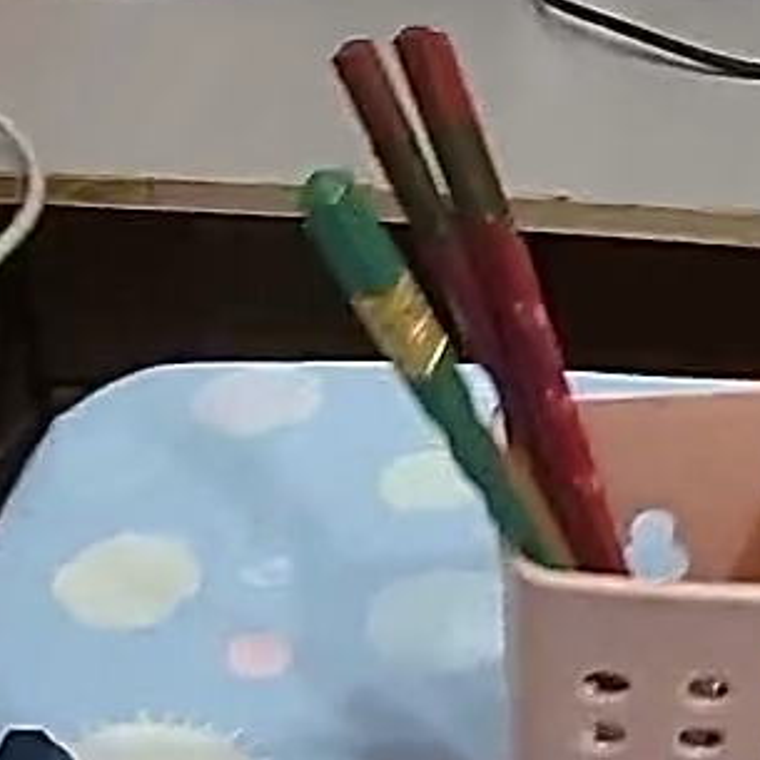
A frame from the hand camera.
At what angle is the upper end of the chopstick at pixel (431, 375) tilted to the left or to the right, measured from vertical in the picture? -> Left by 30°
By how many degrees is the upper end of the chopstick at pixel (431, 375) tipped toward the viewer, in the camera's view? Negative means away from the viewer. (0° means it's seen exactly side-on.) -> 49
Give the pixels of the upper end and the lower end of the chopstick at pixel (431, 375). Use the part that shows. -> (314, 173) and (548, 576)
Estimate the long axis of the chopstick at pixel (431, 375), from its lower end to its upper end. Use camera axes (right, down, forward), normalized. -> x=-0.37, y=-0.58, z=-0.73
